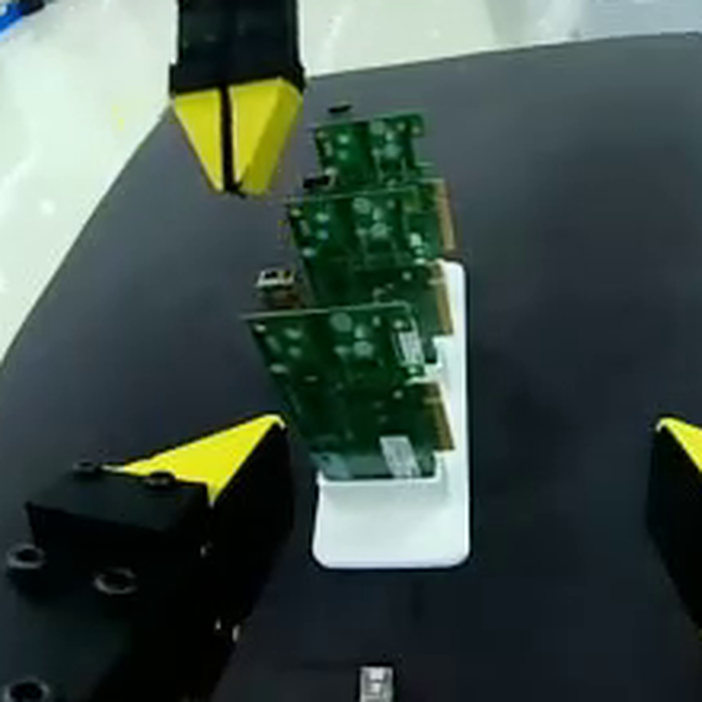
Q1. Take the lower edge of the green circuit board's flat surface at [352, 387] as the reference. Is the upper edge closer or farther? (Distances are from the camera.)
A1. Closer.

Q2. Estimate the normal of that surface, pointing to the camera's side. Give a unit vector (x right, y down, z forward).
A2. x=-0.09, y=0.72, z=-0.69

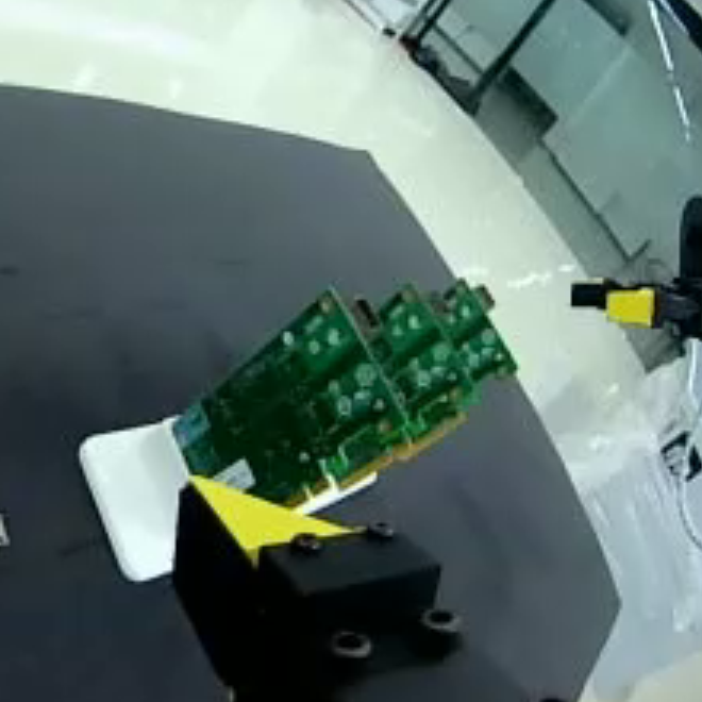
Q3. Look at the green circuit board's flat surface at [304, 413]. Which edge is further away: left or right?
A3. The left edge.

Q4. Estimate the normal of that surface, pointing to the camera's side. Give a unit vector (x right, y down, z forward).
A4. x=-0.49, y=0.11, z=-0.86

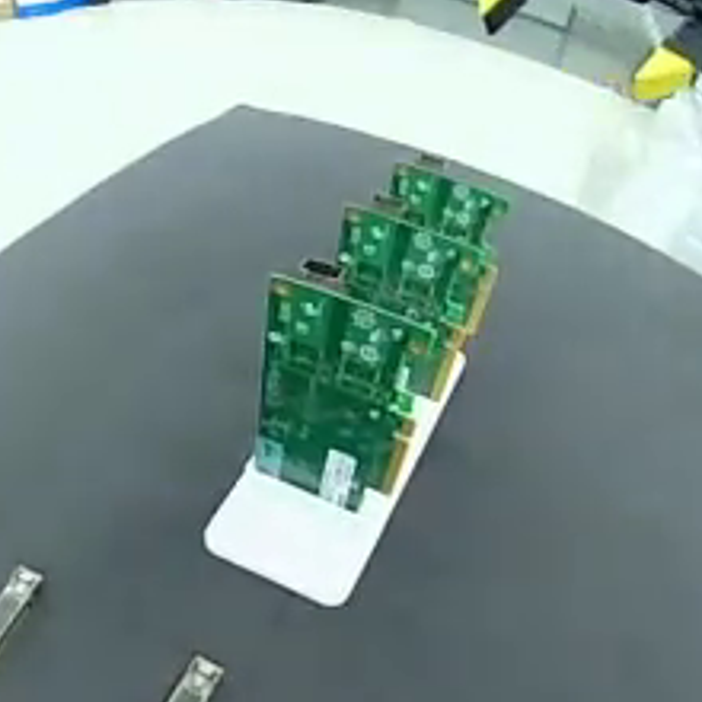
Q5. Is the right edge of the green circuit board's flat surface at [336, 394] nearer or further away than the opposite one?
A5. Nearer.

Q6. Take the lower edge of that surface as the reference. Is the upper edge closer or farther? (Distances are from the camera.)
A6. Closer.

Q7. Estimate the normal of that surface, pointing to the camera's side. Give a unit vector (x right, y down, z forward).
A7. x=-0.34, y=0.53, z=-0.78

